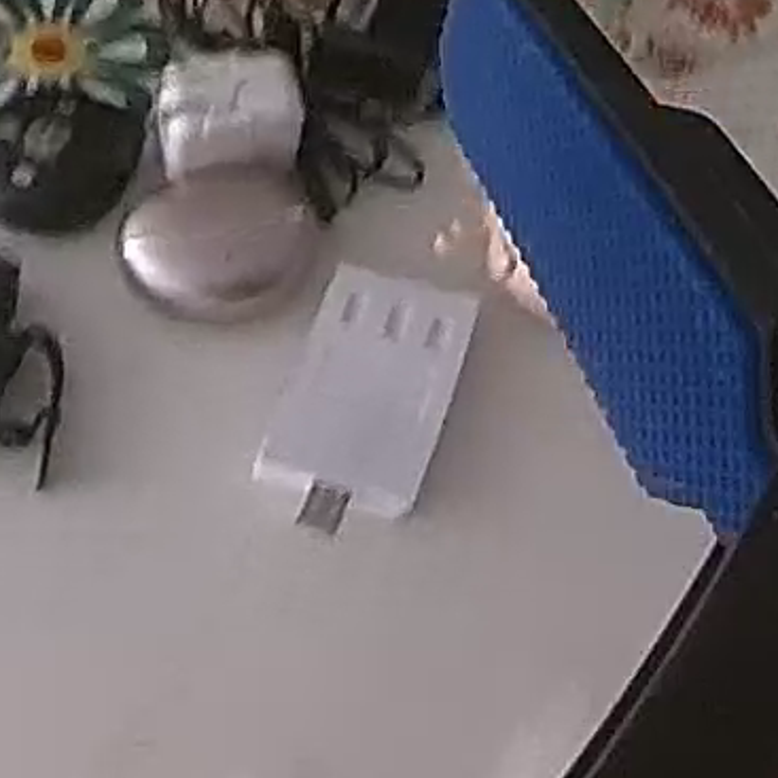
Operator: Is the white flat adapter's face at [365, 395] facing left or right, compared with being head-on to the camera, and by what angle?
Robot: right by 9 deg
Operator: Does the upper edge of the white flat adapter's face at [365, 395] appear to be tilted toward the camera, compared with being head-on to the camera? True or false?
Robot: false
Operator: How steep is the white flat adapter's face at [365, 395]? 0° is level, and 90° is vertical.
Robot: 1 deg
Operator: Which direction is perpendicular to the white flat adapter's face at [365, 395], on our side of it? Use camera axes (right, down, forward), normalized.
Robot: x=0.16, y=-0.44, z=-0.88
